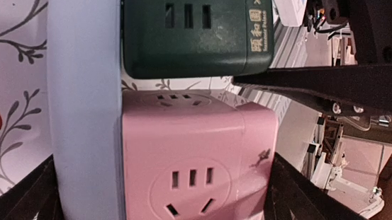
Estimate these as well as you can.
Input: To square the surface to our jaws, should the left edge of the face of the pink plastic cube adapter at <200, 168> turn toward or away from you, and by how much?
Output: Turn it 9° away from me
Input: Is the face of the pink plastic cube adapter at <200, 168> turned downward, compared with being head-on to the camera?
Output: Yep
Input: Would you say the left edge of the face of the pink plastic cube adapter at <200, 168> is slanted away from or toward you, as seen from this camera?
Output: Toward
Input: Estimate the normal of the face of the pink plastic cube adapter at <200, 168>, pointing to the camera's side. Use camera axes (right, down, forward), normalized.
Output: x=0.29, y=0.23, z=-0.93
